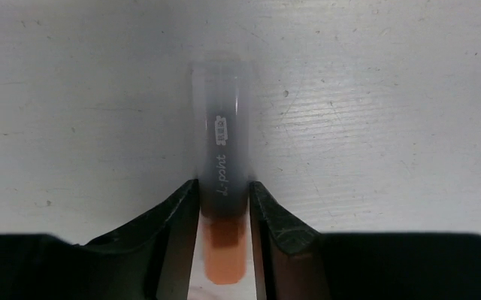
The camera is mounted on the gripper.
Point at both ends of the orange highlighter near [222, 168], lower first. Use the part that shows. [225, 283] and [219, 57]
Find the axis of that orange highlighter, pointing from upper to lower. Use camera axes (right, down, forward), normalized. x=0.00, y=0.94, z=0.34
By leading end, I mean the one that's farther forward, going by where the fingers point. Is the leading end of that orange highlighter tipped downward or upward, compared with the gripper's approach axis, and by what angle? 60 degrees upward
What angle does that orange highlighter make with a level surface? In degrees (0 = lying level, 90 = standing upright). 4 degrees
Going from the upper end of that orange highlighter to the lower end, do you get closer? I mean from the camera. no
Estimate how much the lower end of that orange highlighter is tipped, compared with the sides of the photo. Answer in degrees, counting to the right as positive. 1
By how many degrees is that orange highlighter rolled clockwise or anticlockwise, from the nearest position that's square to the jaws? 0 degrees
